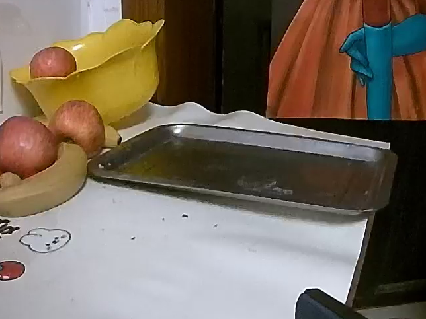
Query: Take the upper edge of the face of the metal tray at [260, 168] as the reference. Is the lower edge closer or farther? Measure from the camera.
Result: closer
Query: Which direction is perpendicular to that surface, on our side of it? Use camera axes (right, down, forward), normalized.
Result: (-0.01, -0.94, -0.33)
